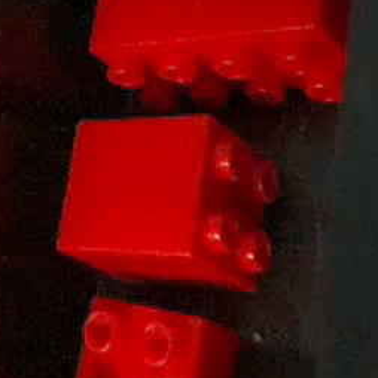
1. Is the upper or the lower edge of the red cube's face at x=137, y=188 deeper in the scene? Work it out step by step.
Normal (right, down, forward): x=-0.44, y=-0.29, z=-0.85
Result: The upper edge.
